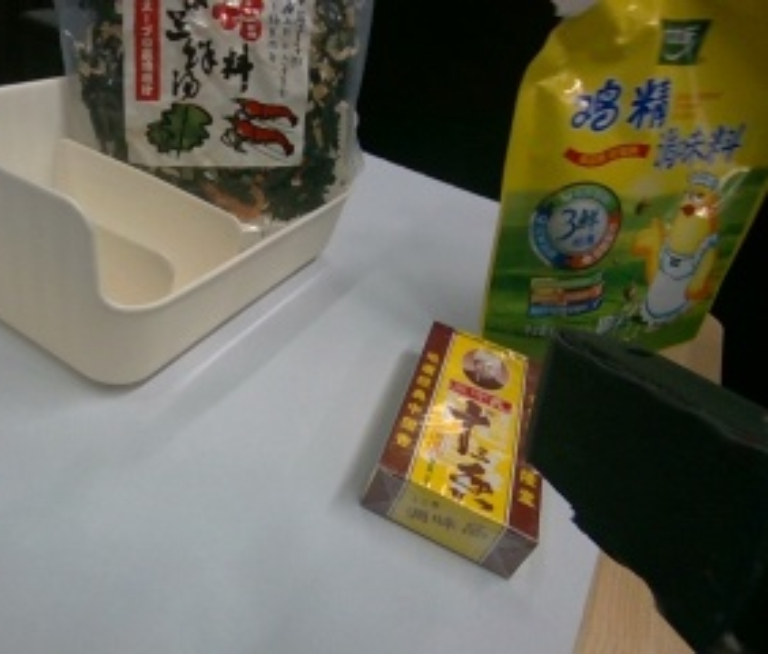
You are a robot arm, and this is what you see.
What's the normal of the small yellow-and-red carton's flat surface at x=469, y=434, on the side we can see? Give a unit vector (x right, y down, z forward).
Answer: (0.33, -0.79, -0.52)
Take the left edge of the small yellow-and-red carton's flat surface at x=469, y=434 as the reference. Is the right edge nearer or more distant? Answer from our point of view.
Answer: more distant
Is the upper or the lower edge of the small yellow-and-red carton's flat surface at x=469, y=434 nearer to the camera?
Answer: lower
